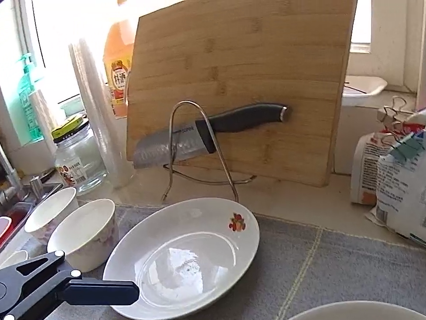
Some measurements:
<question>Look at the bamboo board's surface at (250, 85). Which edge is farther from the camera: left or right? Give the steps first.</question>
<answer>Normal (right, down, forward): x=-0.66, y=0.10, z=-0.74
Result: Left</answer>
